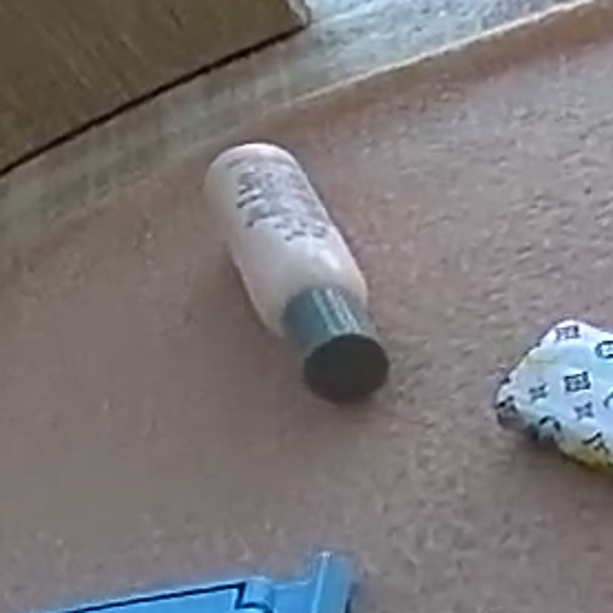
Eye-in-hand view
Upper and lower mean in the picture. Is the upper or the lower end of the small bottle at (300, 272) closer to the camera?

the lower end

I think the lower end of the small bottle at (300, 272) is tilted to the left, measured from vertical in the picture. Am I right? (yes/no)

no

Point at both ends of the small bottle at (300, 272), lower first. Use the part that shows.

(363, 401) and (234, 146)

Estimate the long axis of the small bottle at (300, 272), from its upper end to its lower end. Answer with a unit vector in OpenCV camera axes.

x=0.26, y=0.62, z=-0.74

